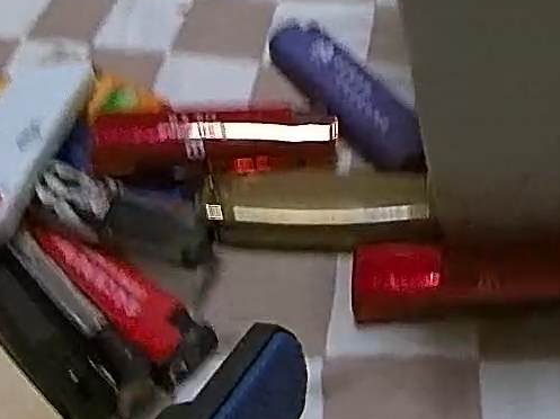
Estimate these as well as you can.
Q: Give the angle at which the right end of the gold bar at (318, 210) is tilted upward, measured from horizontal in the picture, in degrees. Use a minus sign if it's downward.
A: 0
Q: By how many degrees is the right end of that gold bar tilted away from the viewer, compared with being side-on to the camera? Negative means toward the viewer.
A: -9
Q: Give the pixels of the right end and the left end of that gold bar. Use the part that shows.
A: (435, 209) and (203, 210)
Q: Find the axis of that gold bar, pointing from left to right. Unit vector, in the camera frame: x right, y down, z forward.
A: (0.98, -0.01, -0.21)
